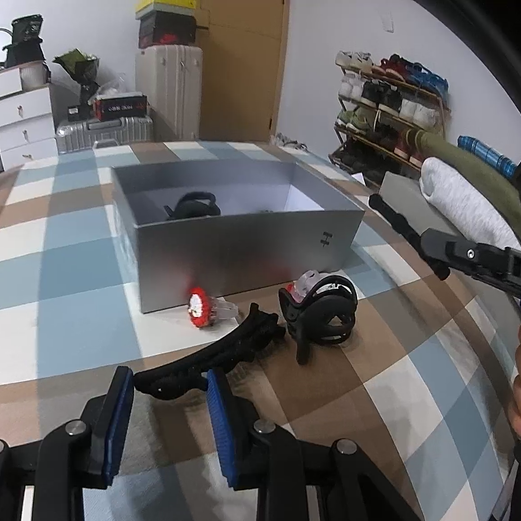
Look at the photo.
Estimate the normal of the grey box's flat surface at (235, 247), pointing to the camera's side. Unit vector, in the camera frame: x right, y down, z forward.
x=0.50, y=0.61, z=-0.62
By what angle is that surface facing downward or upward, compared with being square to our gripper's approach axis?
Down by 33°.
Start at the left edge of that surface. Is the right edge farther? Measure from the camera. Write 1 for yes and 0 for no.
1
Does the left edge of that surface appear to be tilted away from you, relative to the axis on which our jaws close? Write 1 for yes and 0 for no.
0
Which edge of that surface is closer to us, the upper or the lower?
Upper.
